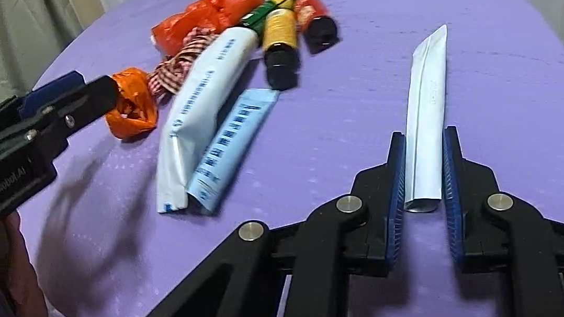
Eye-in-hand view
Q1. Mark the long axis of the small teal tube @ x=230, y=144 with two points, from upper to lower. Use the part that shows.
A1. x=266, y=83 and x=199, y=205

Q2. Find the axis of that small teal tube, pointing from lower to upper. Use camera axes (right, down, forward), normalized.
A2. x=0.29, y=-0.71, z=0.64

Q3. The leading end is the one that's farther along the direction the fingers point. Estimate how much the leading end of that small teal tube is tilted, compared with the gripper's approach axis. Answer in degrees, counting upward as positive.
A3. 14

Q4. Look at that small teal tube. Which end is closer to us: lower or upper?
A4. Lower

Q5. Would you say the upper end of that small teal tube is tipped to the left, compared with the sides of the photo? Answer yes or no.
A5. No

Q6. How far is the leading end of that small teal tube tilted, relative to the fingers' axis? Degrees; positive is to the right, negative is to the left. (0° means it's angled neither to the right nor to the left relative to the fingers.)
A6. -3

